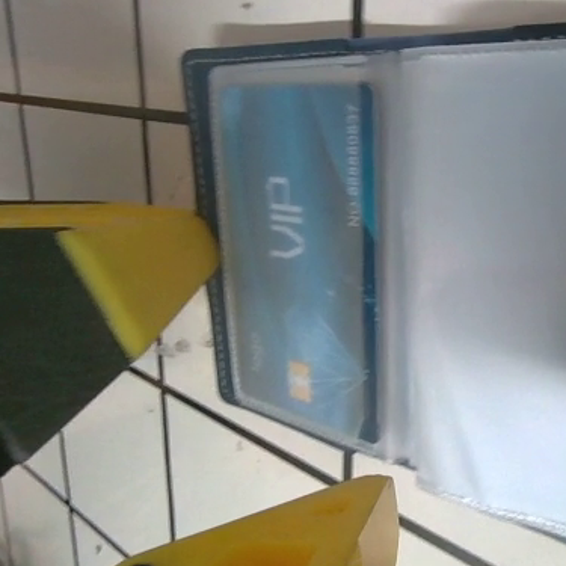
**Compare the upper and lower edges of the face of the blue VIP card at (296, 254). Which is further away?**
the lower edge

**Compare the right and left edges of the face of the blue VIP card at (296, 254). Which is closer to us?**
the right edge

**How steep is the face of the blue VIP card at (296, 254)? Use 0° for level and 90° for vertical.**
1 deg

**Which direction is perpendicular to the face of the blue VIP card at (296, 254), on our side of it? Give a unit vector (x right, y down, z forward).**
(-0.80, 0.18, -0.57)

